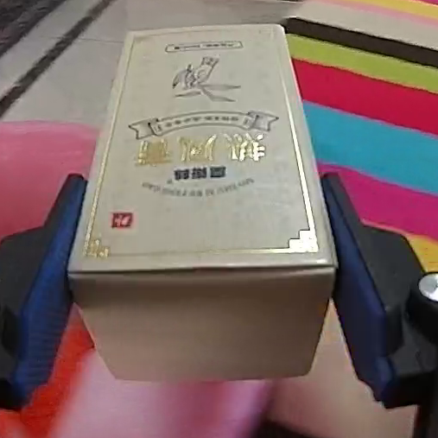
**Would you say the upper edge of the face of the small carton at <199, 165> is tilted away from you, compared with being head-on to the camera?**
yes

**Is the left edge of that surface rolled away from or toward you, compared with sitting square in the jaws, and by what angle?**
away from me by 4°

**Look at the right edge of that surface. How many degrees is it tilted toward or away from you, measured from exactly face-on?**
toward me by 5°

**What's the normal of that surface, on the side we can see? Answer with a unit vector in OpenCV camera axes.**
x=-0.04, y=-0.63, z=-0.77

